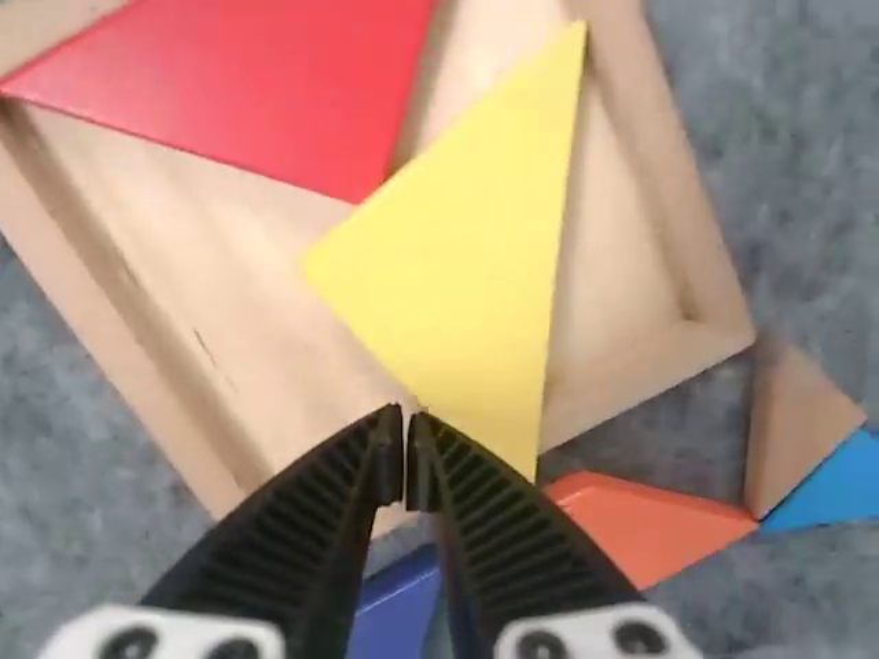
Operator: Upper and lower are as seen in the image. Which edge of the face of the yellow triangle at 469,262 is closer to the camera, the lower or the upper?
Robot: the upper edge
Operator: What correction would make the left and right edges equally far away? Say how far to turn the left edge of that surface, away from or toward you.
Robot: turn it 8° away from me
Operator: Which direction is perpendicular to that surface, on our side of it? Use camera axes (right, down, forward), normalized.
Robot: (0.09, 0.27, -0.96)
